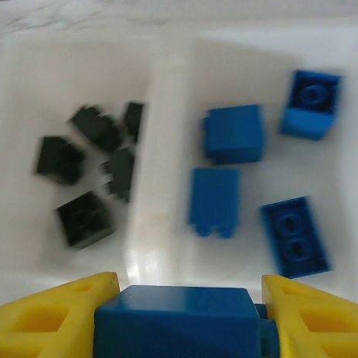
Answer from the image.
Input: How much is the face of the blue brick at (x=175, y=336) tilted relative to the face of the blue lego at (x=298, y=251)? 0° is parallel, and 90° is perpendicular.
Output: 15°.
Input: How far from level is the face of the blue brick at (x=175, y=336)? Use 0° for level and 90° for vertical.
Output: 15°.
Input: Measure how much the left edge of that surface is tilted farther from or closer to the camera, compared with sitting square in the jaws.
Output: 4° farther from the camera.
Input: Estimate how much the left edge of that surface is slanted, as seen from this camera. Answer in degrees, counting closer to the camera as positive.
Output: -7
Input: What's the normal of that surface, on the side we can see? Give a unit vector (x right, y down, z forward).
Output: x=-0.10, y=-0.06, z=-0.99
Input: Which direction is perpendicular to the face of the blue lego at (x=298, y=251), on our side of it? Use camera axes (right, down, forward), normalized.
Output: x=-0.25, y=-0.27, z=-0.93
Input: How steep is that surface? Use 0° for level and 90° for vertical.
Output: 4°.
